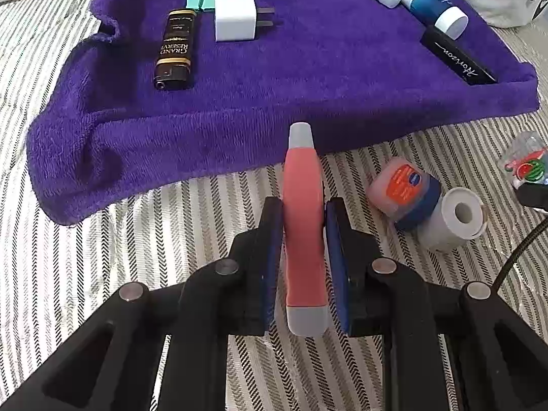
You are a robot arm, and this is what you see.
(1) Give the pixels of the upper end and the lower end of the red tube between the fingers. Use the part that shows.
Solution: (300, 122) and (307, 337)
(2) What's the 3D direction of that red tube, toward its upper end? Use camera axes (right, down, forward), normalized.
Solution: [0.00, -0.98, 0.21]
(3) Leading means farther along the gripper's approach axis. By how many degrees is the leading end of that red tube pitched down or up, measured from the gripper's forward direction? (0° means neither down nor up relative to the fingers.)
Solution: Up by 48 degrees
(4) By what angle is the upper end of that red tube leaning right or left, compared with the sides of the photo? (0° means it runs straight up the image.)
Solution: Left by 2 degrees
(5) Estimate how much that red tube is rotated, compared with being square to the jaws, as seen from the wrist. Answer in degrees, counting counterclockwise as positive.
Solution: 2
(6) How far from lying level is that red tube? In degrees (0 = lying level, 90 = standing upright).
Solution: 9 degrees
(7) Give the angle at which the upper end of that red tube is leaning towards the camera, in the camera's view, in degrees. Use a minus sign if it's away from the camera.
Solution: -8
